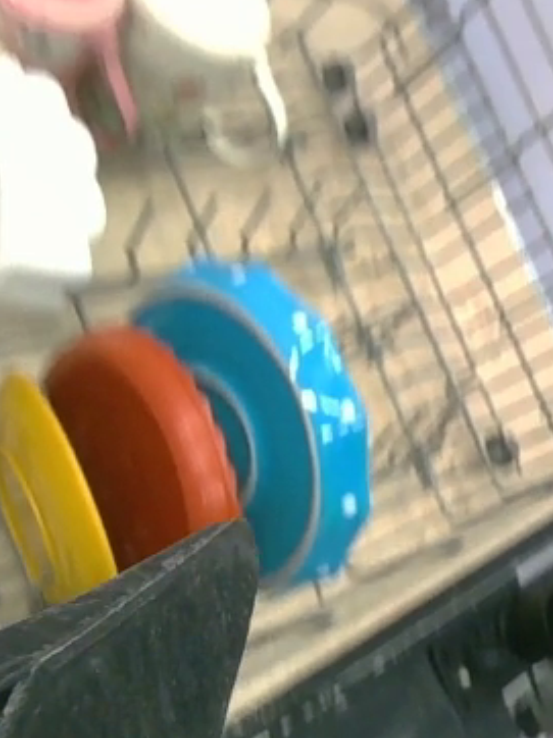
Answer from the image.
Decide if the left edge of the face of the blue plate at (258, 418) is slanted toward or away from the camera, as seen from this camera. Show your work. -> Normal (right, down, forward): (-0.71, 0.18, -0.68)
Result: away
